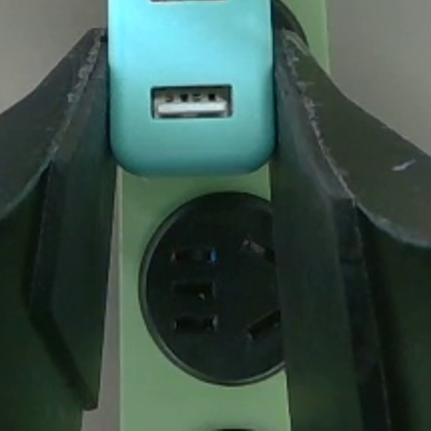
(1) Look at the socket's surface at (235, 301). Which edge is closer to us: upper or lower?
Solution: The upper edge
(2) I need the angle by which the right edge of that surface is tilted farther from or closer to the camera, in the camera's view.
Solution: 1 degree farther from the camera
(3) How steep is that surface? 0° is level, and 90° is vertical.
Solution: 6 degrees
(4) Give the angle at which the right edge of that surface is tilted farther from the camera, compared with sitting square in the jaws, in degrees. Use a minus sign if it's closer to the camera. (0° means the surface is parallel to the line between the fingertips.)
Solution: -1
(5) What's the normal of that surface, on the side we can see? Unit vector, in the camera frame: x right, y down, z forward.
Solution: [-0.01, 0.19, -0.98]
